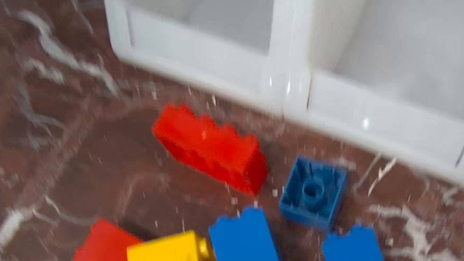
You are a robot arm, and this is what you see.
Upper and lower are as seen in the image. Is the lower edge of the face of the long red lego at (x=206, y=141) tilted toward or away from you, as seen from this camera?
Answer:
toward me
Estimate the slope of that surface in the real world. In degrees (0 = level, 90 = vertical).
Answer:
0 deg
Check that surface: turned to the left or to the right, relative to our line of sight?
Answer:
to the left
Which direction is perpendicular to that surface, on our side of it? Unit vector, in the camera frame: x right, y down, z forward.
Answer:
(-0.29, -0.54, -0.79)
